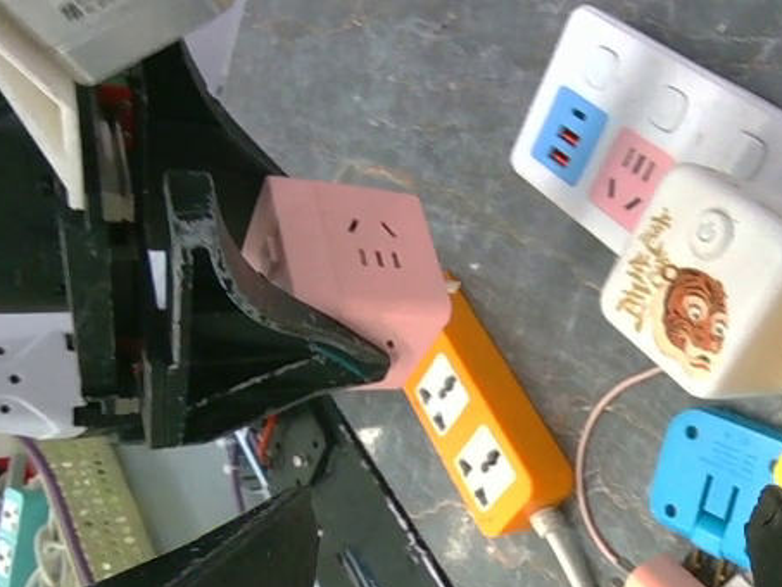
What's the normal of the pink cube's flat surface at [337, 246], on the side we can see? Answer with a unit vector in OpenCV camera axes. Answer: (0.32, -0.59, -0.74)
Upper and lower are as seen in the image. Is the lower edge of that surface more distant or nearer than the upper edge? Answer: nearer
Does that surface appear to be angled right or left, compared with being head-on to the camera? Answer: right
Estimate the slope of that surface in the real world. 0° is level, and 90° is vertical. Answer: 79°
